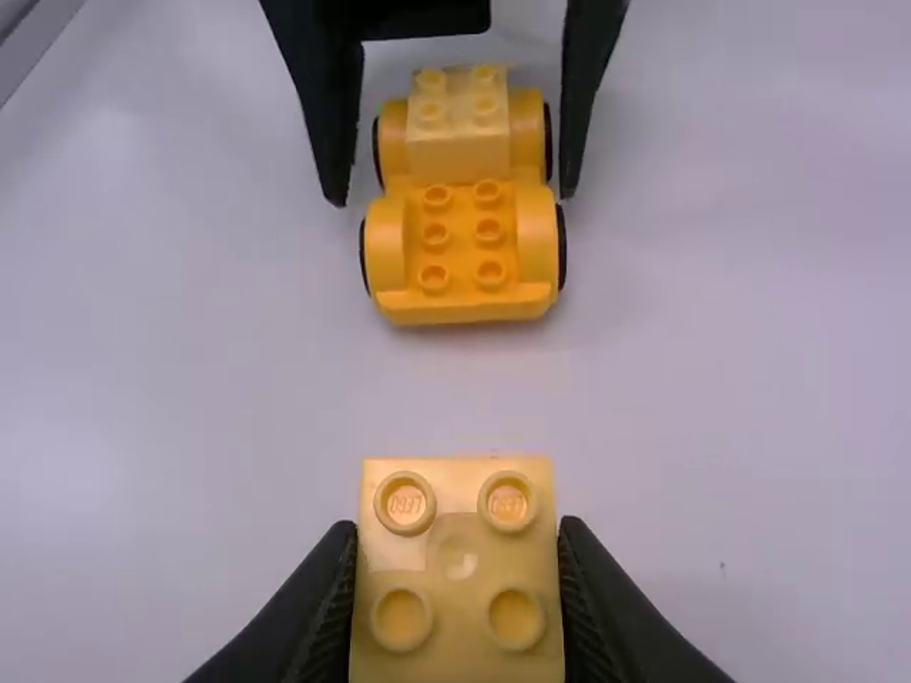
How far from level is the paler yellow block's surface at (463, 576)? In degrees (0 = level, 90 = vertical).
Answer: 11°
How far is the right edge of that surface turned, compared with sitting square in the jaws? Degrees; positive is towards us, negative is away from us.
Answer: 1
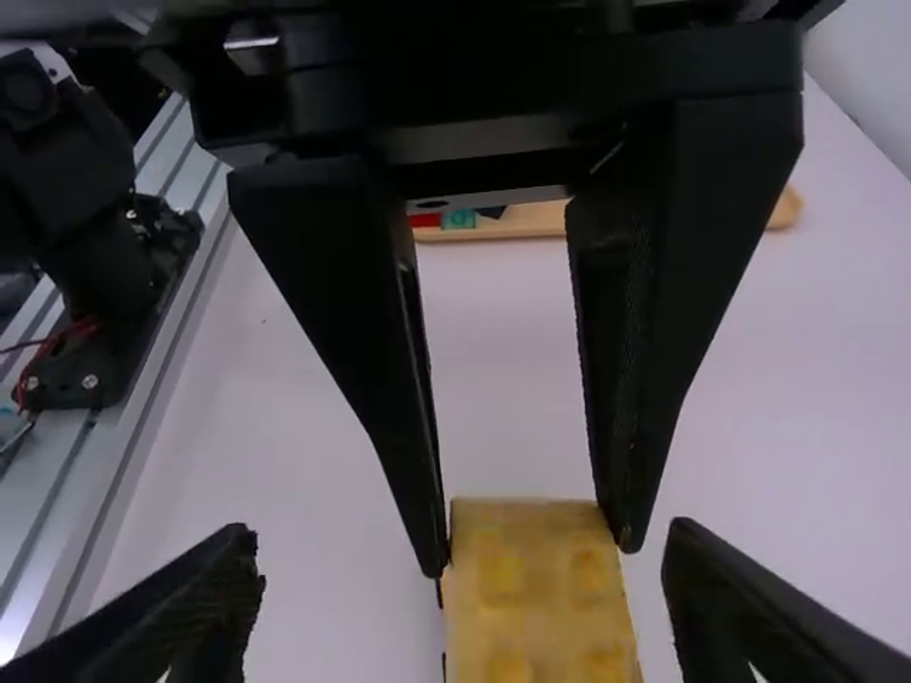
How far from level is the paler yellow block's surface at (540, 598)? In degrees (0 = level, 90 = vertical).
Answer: 4°
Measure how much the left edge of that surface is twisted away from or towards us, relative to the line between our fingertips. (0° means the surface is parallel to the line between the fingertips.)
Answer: Away by 1°
